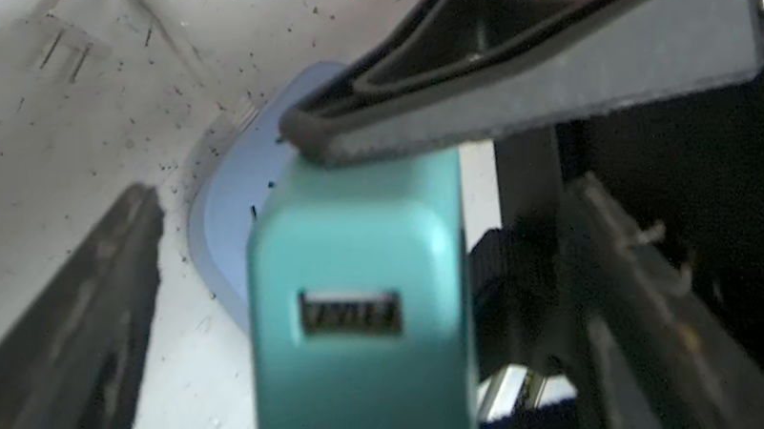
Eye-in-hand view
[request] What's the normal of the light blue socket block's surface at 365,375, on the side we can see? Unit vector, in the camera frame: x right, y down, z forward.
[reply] (-0.06, 0.44, -0.90)
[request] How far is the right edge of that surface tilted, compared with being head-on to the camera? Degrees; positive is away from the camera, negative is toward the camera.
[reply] -6
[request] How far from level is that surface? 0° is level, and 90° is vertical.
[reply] 47 deg
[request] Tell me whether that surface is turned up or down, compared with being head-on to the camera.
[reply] Down
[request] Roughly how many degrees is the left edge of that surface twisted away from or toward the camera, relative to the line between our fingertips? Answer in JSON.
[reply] {"direction": "away", "degrees": 6}
